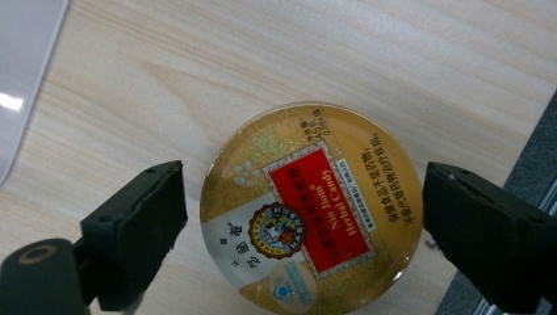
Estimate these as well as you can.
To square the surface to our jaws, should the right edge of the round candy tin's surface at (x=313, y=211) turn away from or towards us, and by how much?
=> turn it away from us by 2°
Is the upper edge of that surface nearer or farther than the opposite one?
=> nearer
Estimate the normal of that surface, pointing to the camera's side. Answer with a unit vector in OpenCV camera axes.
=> (-0.03, 0.12, -0.99)
